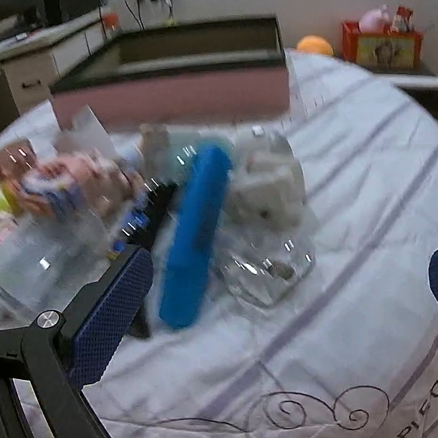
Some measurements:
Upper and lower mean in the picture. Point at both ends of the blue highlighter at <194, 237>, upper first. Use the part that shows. <217, 146> and <175, 329>
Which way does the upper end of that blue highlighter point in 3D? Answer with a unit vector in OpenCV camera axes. (0.21, -0.92, 0.32)
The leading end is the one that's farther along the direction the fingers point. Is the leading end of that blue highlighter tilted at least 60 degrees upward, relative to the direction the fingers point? No
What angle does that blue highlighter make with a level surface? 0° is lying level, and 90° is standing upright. 23 degrees
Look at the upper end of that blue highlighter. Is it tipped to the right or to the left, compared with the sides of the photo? Right
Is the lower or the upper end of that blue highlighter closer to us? Lower
